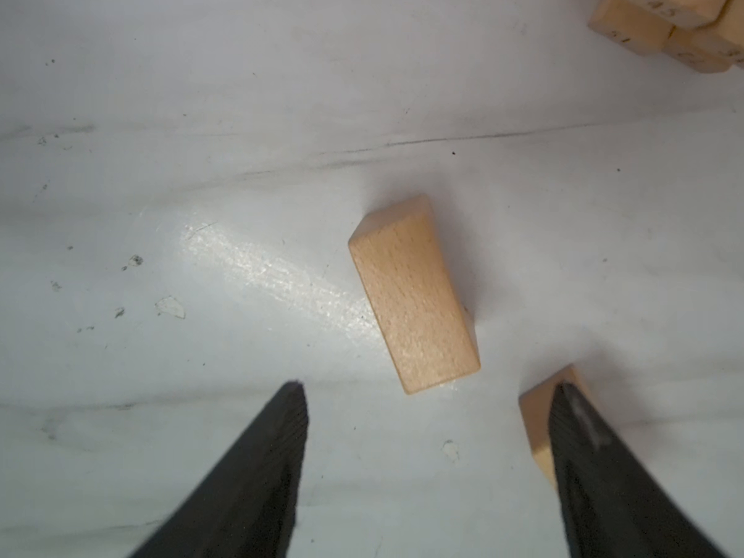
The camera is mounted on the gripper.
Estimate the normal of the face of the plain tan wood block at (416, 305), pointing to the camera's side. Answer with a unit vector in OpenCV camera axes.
x=-0.16, y=0.38, z=-0.91
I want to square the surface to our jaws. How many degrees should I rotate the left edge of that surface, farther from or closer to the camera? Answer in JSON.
{"turn": "closer", "degrees": 3}
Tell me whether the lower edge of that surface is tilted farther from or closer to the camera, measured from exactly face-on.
Farther
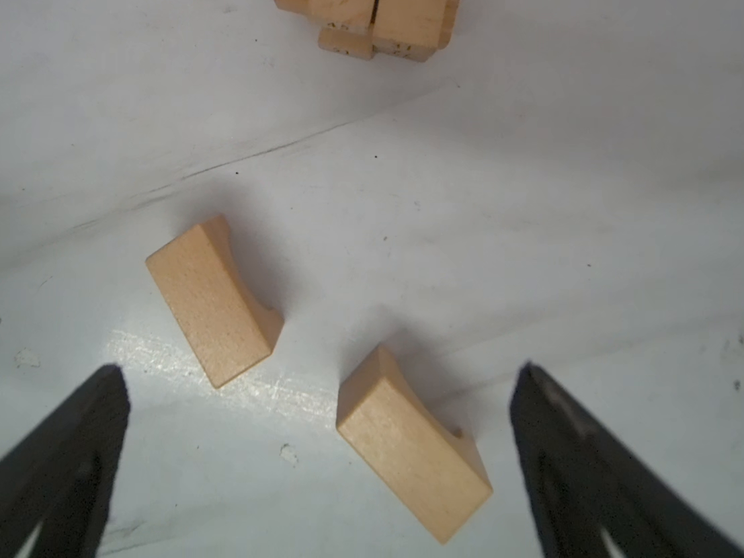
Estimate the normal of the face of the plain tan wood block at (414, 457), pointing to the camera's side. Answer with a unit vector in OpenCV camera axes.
x=0.00, y=0.26, z=-0.96
